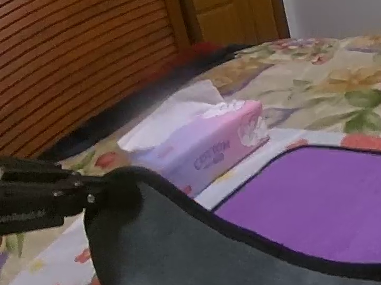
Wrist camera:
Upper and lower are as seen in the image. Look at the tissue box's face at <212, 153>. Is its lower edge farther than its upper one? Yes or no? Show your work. Normal (right, down, forward): [0.53, 0.12, -0.84]
Result: Yes
